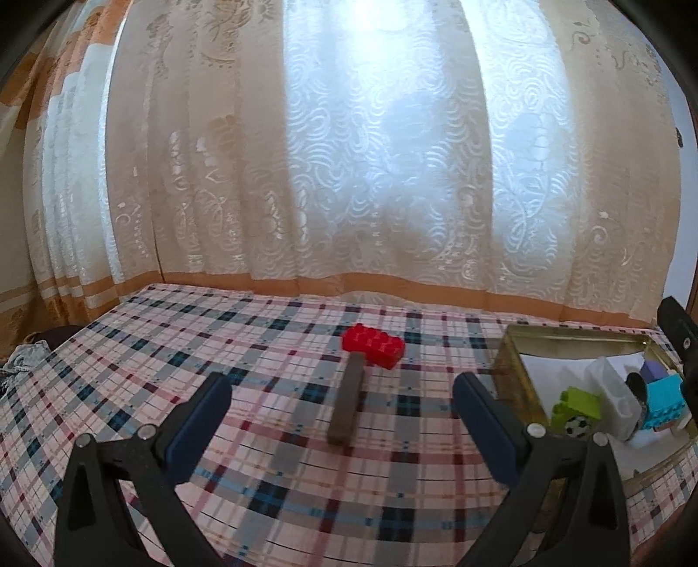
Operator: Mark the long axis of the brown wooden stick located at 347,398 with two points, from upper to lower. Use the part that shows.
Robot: 357,352 and 337,445
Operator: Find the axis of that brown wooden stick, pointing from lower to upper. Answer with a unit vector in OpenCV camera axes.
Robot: (0.15, -0.40, 0.90)
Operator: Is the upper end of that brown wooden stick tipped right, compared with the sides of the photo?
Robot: yep
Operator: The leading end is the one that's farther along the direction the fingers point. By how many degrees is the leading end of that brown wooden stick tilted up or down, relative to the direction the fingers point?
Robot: up by 12°
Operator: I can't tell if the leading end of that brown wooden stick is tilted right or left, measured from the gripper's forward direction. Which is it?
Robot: right
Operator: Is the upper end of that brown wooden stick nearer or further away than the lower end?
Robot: further away
